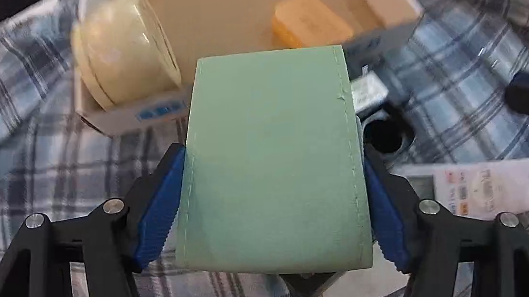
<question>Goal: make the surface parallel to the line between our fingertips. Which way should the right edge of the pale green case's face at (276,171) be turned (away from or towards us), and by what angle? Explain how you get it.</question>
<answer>Normal (right, down, forward): [-0.15, -0.37, -0.92]
Line between the fingertips: [1.00, 0.01, -0.01]
Result: Turn it 8° away from us</answer>
